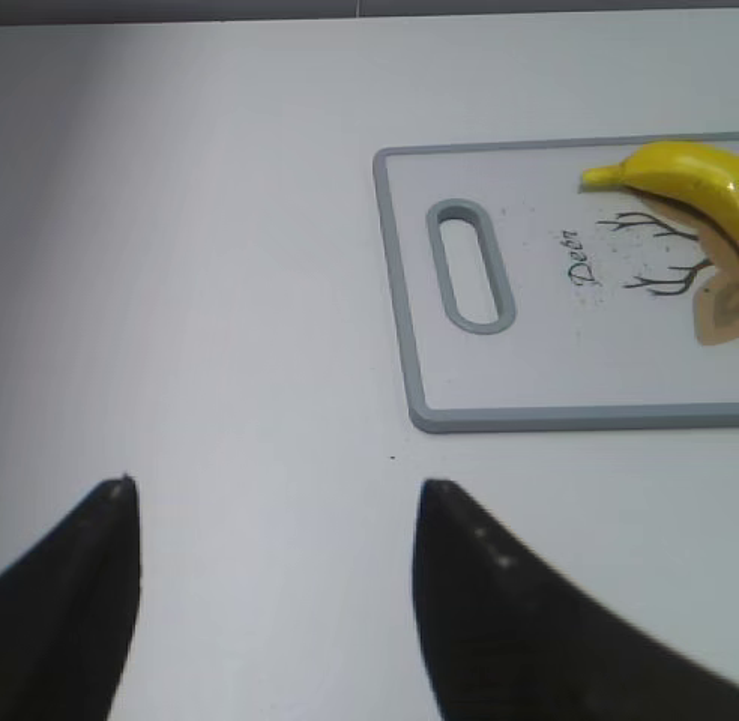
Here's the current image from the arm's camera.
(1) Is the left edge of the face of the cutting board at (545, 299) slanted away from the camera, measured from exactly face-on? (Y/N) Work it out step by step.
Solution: Normal (right, down, forward): x=0.08, y=-0.60, z=-0.80
Result: N
